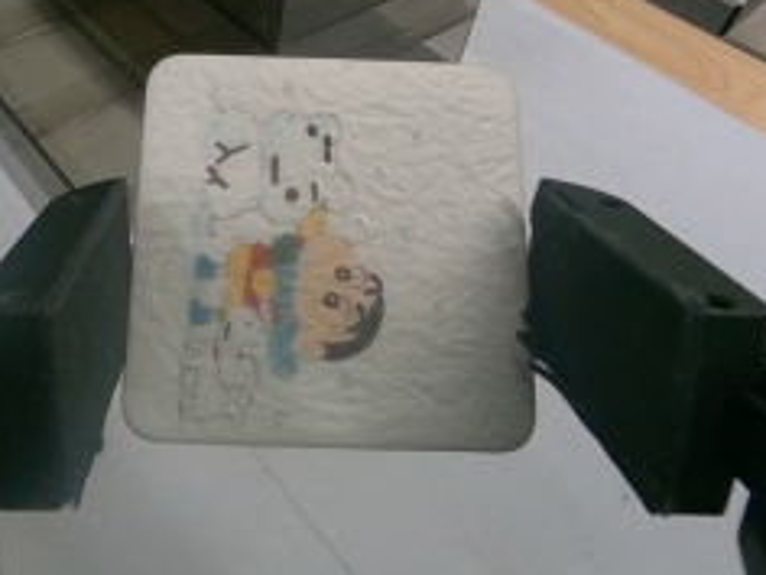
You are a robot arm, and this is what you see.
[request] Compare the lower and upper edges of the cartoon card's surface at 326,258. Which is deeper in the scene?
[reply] upper
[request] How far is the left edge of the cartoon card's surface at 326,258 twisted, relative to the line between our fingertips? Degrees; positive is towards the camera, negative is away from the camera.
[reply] 1
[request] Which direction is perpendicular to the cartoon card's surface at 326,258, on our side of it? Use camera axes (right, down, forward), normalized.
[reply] (0.19, -0.17, -0.97)
